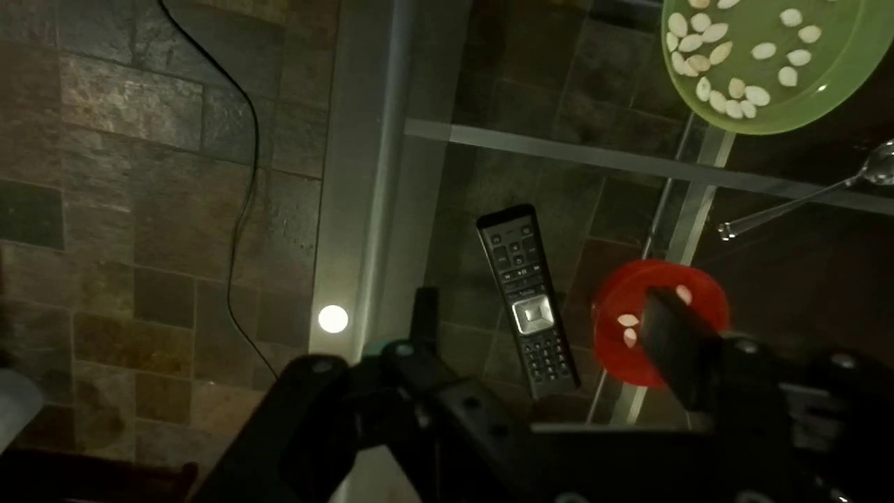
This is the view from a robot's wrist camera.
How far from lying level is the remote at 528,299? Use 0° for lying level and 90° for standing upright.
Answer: 5°
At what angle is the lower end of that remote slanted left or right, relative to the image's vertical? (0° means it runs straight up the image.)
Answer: right by 15°
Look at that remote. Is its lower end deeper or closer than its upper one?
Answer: deeper
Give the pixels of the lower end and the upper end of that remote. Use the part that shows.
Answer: 554,394 and 504,209
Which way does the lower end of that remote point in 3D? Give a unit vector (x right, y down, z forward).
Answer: [0.28, 0.92, 0.27]
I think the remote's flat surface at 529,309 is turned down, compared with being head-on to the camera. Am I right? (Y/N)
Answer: Y
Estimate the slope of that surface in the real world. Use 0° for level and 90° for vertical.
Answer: 4°
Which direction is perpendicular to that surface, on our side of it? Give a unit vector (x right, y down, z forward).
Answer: [0.00, 0.29, -0.96]
